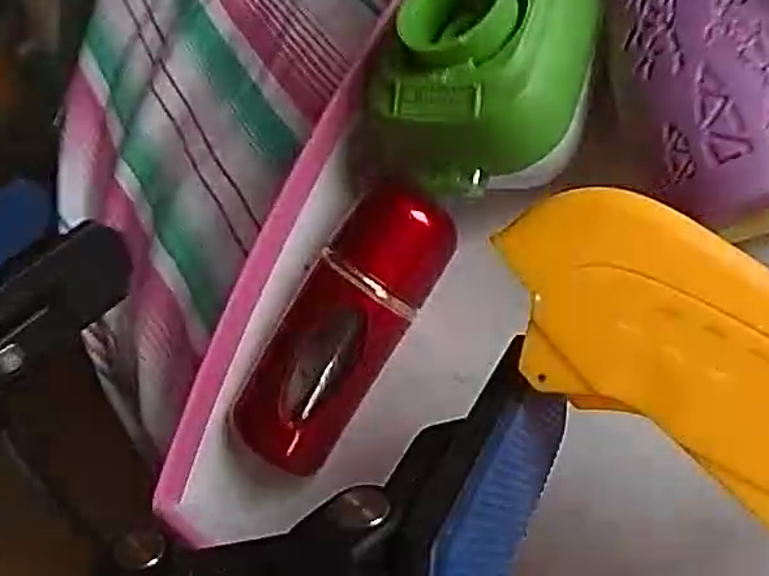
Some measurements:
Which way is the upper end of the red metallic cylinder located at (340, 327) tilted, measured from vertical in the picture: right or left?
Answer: Right.
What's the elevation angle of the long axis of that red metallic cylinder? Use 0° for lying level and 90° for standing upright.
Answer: 3°.
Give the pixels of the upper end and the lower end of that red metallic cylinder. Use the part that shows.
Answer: (417, 189) and (271, 467)
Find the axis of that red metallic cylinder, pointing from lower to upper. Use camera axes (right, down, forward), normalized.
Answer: x=0.50, y=-0.86, z=-0.03
